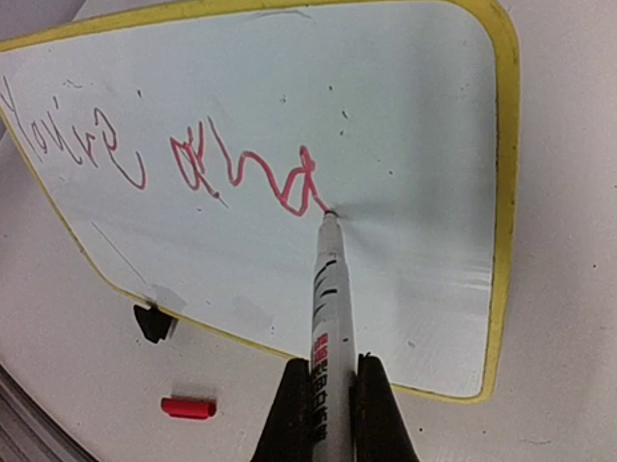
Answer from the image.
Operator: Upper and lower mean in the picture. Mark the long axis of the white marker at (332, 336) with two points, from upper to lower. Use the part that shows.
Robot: (332, 212) and (333, 461)
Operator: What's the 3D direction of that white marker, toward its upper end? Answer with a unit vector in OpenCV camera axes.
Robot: x=0.05, y=-0.44, z=0.90
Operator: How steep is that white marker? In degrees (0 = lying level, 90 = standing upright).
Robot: 41°.
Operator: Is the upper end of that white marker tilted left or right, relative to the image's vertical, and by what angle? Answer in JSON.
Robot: {"direction": "none", "degrees": 0}
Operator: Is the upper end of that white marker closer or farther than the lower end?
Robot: Farther.
